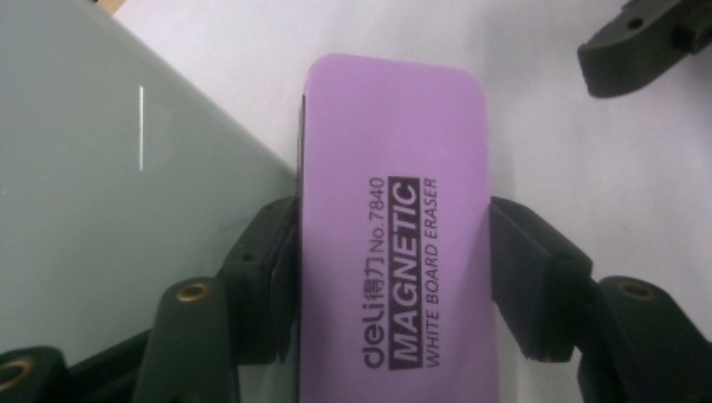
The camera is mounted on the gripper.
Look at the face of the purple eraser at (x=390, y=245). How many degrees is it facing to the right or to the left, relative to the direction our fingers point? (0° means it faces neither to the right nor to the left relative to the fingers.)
Right by 13 degrees.

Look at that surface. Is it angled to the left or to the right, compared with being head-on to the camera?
Right.

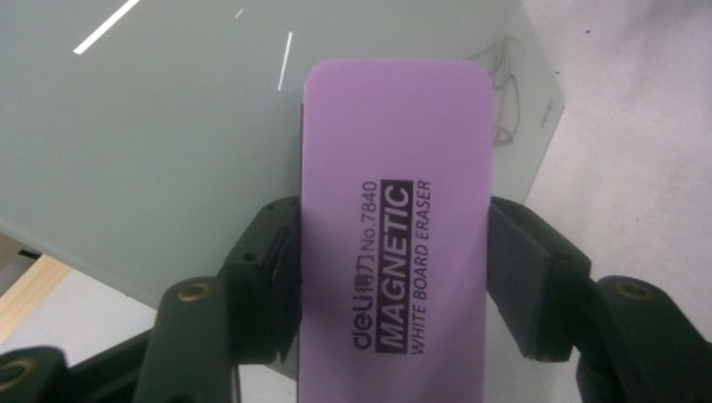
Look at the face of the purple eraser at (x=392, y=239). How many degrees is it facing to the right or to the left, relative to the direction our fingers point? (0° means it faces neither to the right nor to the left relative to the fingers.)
0 degrees.

